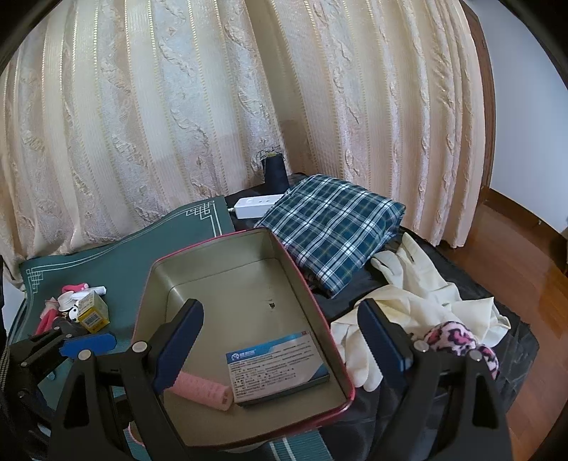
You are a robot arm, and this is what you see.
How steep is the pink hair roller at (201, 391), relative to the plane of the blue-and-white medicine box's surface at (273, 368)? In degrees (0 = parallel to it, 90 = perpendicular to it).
2 degrees.

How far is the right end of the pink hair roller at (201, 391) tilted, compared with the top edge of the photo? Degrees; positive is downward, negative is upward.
20

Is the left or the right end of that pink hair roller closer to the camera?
Right.

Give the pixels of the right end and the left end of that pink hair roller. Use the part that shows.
(233, 402) and (171, 378)

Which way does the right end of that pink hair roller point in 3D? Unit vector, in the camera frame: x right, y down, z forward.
x=0.97, y=0.01, z=-0.24

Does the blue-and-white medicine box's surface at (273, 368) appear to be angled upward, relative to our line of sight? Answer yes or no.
Yes.

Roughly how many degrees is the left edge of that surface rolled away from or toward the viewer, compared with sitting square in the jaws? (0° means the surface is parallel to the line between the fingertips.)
Away by 9 degrees.

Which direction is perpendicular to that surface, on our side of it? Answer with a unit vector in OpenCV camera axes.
x=-0.14, y=-0.86, z=-0.49

